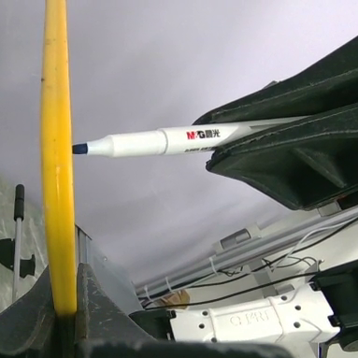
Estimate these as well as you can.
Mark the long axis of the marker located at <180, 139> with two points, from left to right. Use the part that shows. <73, 154> and <303, 122>
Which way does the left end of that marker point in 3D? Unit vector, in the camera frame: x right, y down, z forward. [-0.81, 0.14, -0.57]
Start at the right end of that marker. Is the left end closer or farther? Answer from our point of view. closer
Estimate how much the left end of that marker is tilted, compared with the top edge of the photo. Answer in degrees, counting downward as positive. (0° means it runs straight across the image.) 8
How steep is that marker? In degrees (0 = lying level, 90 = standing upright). 45 deg
